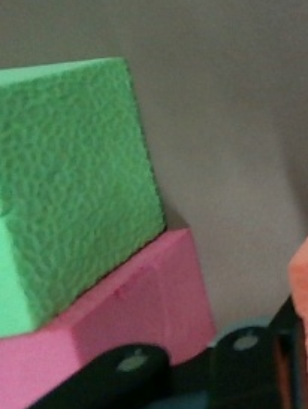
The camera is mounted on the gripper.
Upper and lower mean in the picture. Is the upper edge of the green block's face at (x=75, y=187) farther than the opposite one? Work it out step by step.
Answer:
Normal (right, down, forward): (0.86, -0.11, -0.50)
Result: Yes
